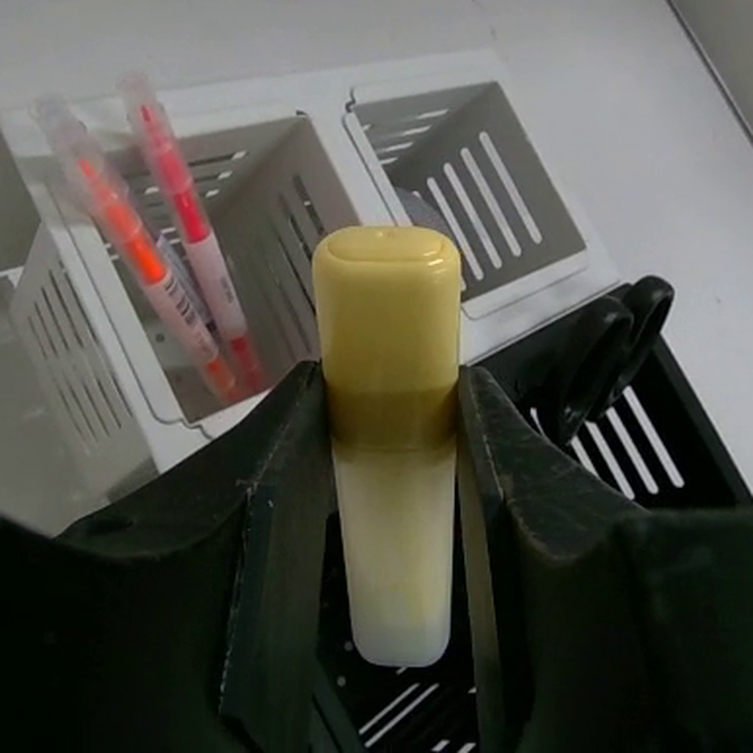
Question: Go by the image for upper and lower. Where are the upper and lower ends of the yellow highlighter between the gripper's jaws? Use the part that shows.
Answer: 384,225 and 409,667

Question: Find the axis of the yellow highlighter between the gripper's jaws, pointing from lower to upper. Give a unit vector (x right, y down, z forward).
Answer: (-0.06, -0.75, -0.65)

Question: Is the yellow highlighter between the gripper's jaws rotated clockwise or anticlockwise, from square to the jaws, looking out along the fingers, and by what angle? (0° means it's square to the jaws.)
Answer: Anticlockwise by 1°.

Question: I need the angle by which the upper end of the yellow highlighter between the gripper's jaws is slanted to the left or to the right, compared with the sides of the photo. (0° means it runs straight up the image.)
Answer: To the left by 3°.

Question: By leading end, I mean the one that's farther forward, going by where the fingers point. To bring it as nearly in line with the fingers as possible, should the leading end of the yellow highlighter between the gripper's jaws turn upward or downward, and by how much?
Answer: Turn it downward by 74°.

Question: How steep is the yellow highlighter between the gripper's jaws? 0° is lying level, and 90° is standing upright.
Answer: 47°.

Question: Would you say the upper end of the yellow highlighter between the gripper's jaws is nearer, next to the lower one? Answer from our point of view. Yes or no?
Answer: Yes.

